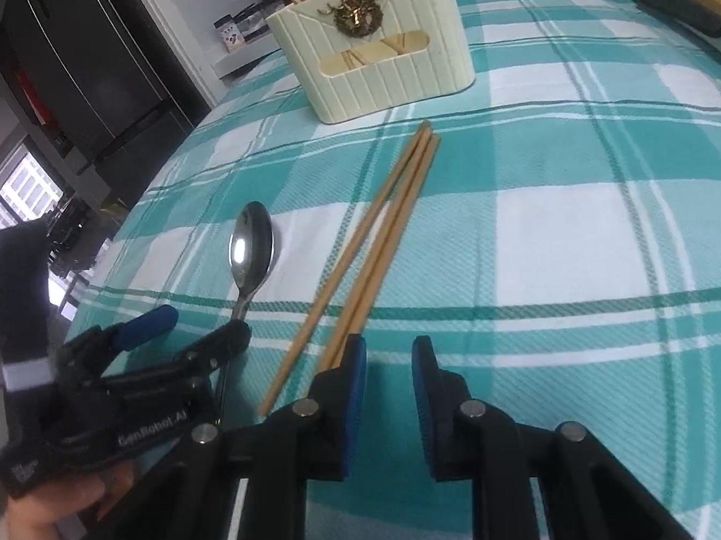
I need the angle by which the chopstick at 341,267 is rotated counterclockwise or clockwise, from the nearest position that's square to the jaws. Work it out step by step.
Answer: Ends: upper 427,121; lower 260,415
Axis, lower to upper (right, down, forward): [0.44, -0.81, 0.39]
Fingers: [0.07, -0.30, 0.95]
Result: CW by 32 degrees
